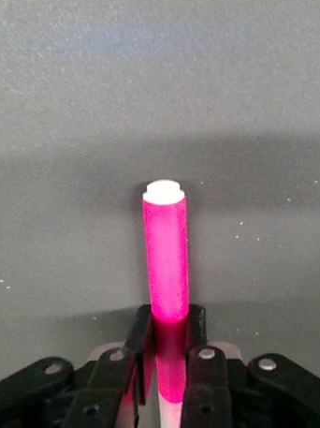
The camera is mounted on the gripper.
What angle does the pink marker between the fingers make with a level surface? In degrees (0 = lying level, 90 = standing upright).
2°.
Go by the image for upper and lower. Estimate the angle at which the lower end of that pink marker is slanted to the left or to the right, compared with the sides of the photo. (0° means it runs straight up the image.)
2° to the right.
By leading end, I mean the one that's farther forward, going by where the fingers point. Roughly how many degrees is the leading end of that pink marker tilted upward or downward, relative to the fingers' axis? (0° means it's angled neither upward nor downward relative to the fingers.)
75° downward.
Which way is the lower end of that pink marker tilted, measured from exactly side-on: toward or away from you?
Away from me.
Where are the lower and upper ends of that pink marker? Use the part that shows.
[173, 427] and [165, 180]
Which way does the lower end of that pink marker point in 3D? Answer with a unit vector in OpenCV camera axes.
[0.04, 0.94, 0.35]
